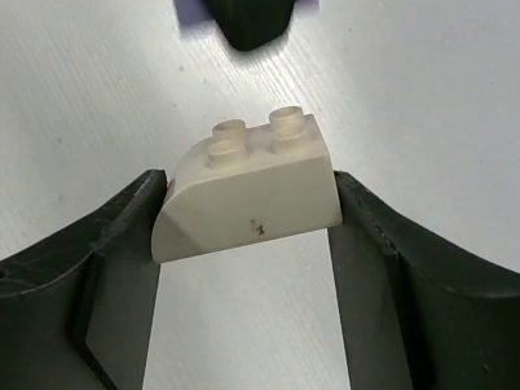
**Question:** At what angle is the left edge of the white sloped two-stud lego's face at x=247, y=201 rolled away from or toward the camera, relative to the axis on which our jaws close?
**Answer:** 0°

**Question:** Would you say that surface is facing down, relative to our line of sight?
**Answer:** yes

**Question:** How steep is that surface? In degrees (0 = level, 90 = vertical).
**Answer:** 30°

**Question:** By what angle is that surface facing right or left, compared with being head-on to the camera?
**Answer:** left by 1°

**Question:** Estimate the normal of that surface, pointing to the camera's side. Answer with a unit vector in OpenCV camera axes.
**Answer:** x=0.00, y=0.40, z=-0.91

